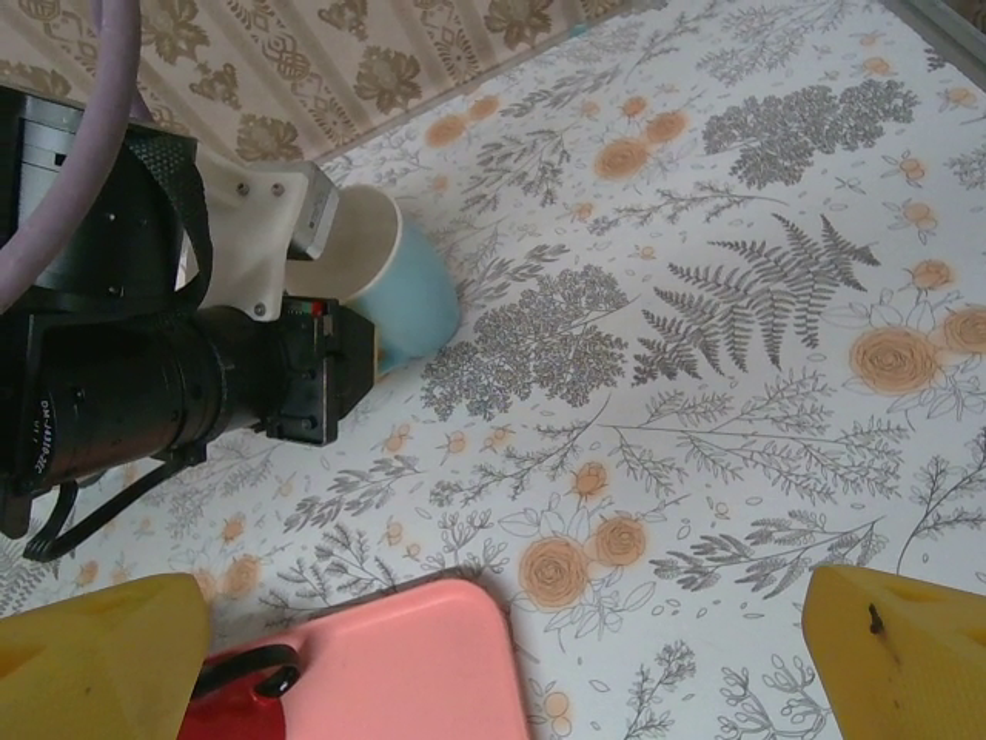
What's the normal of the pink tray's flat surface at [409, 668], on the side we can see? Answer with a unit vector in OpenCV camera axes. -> (-0.37, -0.43, -0.82)
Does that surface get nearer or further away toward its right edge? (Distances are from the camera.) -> Nearer.
